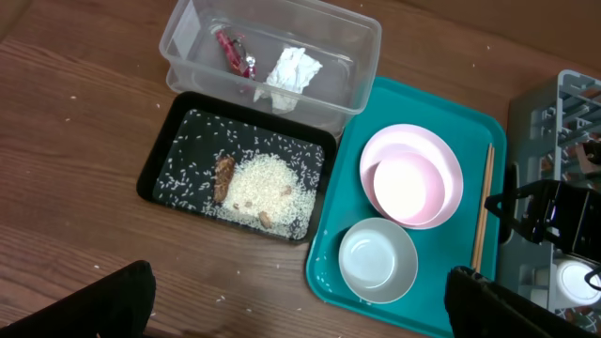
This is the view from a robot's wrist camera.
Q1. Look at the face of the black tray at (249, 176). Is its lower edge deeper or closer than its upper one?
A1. Closer

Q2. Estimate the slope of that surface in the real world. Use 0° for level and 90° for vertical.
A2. 1 degree

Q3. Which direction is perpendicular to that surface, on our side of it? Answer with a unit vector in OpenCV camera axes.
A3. (0.14, -0.31, -0.94)

